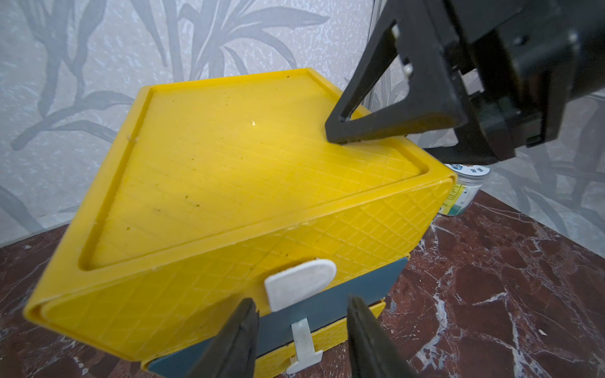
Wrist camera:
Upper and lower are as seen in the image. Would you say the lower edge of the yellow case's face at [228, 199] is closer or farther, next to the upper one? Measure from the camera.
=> closer
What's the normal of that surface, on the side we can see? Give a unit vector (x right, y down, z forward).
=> (0.02, -0.74, -0.68)
